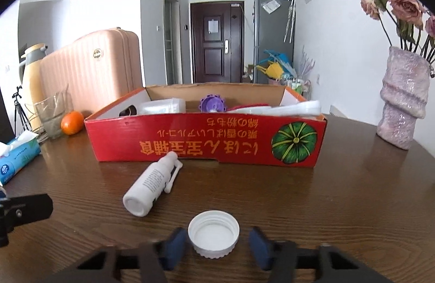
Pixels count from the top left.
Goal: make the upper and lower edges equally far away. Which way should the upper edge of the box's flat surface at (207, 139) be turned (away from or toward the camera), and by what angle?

turn it 29° away from the camera

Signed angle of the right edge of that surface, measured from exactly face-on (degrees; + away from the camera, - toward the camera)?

-8

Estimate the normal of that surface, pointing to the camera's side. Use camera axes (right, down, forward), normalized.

[-0.08, 0.49, -0.87]

